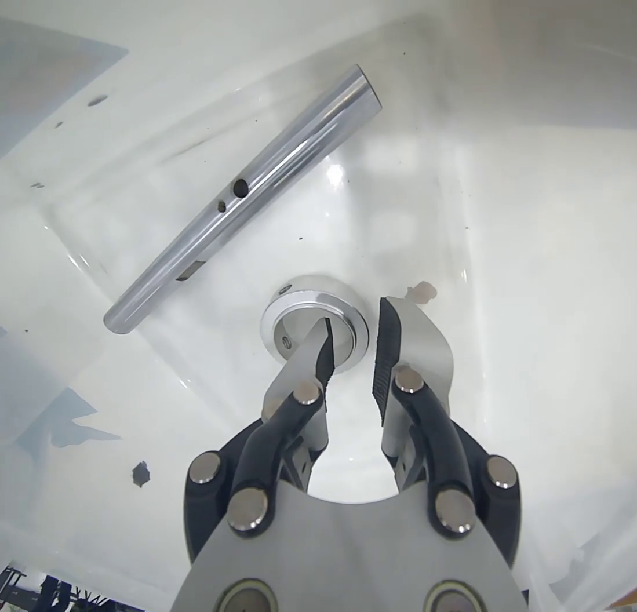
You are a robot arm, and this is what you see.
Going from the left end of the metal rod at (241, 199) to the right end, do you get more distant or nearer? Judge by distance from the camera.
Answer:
Nearer.
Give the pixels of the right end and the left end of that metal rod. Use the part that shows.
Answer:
(369, 82) and (109, 330)
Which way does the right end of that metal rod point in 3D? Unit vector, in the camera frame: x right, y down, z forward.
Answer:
[0.74, -0.50, -0.46]
